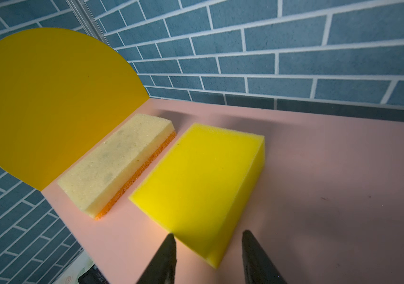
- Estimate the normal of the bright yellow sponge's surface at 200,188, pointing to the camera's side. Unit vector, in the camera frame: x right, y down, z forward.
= [-0.24, -0.68, -0.69]
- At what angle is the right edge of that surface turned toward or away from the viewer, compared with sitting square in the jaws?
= toward by 13 deg
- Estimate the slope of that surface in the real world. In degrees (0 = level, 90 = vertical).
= 3 deg
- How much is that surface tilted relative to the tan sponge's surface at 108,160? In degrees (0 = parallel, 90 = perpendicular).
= 2 deg
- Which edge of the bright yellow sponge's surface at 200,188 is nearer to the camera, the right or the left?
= right
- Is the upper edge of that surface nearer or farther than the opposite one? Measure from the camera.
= farther
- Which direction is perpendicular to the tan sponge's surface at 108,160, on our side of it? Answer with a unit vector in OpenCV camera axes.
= [-0.26, -0.70, -0.66]
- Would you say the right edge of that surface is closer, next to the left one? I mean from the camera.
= yes
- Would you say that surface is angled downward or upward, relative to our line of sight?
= up
